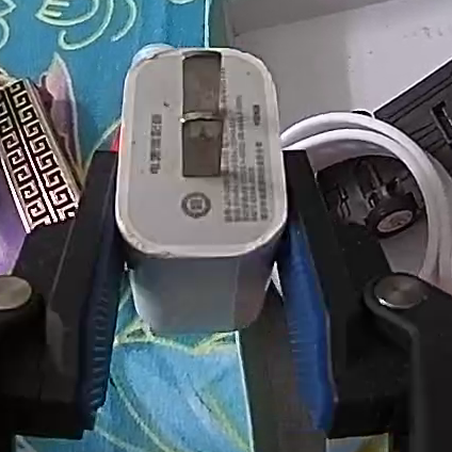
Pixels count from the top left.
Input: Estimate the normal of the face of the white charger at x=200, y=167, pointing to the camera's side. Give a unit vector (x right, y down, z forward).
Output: (0.05, -0.40, -0.91)
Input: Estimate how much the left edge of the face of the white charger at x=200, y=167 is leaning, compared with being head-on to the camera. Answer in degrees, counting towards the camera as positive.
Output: 1
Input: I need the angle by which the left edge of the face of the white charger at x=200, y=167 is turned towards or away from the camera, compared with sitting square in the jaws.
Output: 0 deg
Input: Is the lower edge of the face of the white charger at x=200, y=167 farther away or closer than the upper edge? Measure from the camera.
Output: closer
